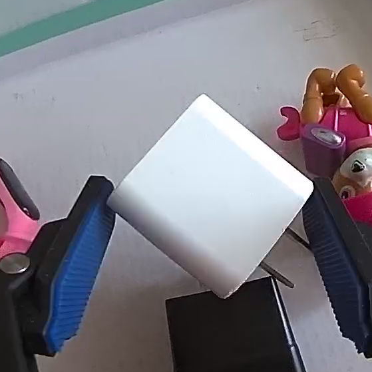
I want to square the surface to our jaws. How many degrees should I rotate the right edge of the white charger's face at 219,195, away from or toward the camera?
Turn it 6 degrees toward the camera.
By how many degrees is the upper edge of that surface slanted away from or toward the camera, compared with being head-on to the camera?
5 degrees away.
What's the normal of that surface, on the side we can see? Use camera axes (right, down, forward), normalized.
x=0.06, y=-0.10, z=-0.99
